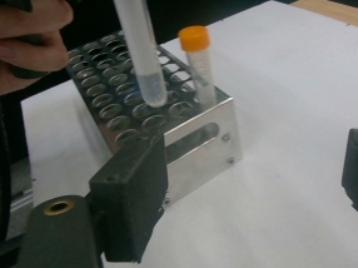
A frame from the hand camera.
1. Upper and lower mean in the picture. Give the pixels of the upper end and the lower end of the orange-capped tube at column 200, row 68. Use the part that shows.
column 192, row 26 and column 208, row 106
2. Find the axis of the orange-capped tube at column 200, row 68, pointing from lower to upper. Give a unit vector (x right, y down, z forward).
(-0.23, -0.70, -0.67)
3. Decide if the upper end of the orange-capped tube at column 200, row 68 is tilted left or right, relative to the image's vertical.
Left
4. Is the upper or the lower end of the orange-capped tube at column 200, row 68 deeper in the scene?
The lower end
